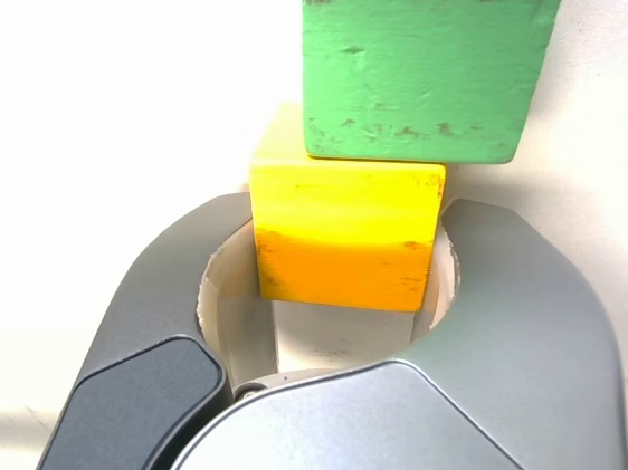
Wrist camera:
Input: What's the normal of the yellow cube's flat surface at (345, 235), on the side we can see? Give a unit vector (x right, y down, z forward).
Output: x=-0.12, y=0.53, z=-0.84
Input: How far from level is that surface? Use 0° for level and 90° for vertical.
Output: 2 degrees
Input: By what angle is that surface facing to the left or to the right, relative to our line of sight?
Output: To the left by 4 degrees
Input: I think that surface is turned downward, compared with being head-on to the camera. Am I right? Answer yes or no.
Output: Yes
